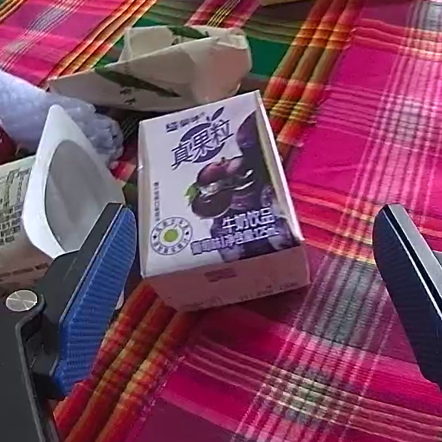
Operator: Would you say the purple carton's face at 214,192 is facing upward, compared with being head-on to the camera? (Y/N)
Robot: Y
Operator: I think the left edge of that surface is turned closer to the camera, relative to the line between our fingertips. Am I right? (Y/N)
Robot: N
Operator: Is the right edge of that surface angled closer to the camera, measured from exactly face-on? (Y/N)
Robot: Y
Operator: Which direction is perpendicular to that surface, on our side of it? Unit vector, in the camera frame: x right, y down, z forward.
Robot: [-0.26, -0.52, -0.81]
